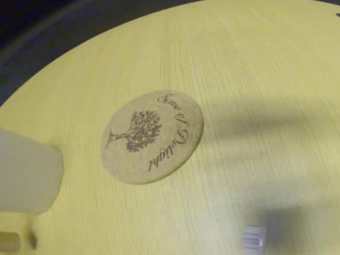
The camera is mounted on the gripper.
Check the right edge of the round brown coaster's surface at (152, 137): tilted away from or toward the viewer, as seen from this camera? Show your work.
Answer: Normal (right, down, forward): [-0.31, -0.51, -0.80]
Result: Toward the viewer.
